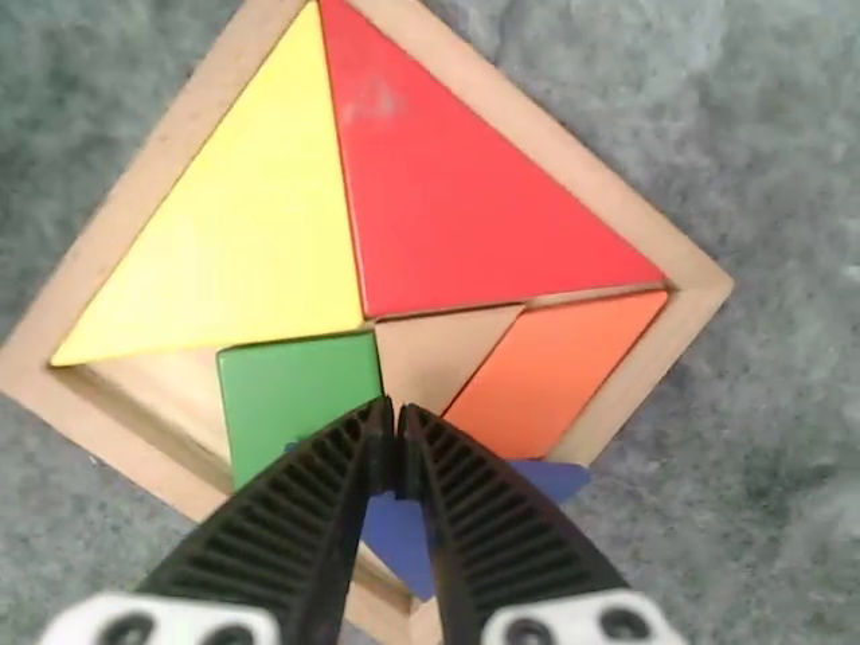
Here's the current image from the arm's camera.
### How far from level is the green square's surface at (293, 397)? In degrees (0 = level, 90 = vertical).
1 deg

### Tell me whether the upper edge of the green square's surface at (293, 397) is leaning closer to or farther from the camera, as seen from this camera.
Closer

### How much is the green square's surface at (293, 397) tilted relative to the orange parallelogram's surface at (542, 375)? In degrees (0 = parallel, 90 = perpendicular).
2 deg

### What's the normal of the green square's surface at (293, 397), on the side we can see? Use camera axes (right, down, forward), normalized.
[0.07, 0.18, -0.98]

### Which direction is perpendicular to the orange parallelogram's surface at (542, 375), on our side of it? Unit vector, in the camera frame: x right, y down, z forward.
[0.05, 0.17, -0.98]

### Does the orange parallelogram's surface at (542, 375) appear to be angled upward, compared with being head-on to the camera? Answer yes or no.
No

